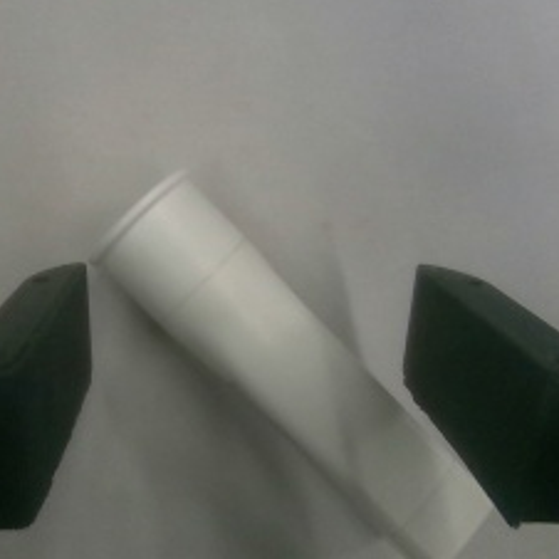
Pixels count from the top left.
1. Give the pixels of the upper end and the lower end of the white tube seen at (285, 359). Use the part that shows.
(133, 207) and (467, 541)
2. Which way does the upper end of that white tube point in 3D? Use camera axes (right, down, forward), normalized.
[-0.69, -0.71, -0.16]
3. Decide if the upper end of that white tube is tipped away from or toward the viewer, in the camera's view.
toward
